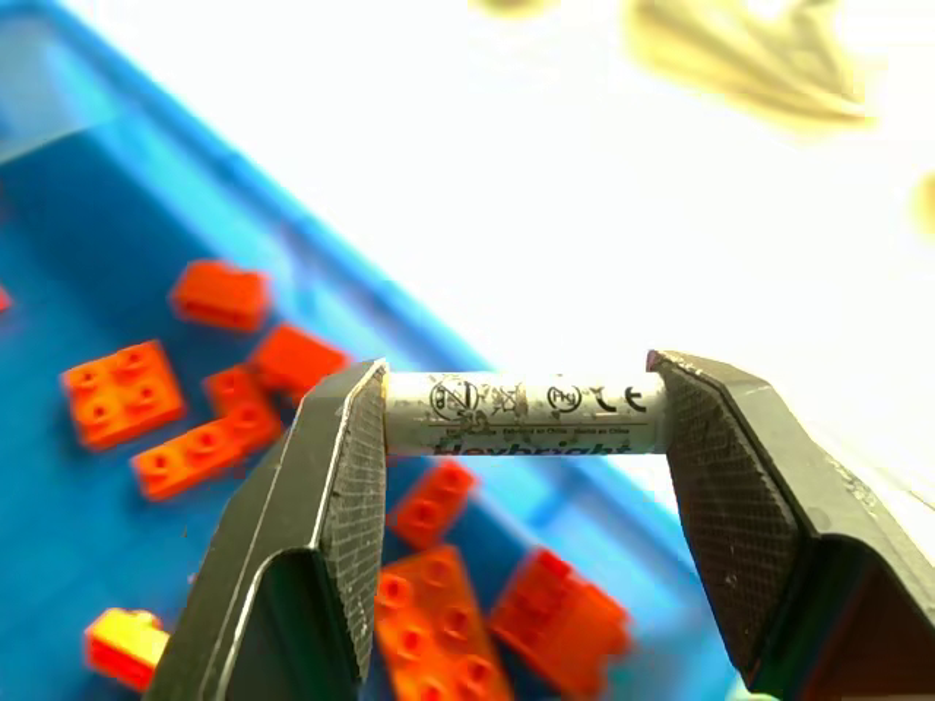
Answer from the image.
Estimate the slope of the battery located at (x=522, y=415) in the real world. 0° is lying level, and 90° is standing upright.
13°
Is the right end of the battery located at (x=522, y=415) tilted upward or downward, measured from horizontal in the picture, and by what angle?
0°
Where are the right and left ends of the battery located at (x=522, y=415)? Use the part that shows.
(x=665, y=416) and (x=385, y=414)
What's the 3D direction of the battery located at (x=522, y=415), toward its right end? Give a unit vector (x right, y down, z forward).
x=1.00, y=0.00, z=-0.08
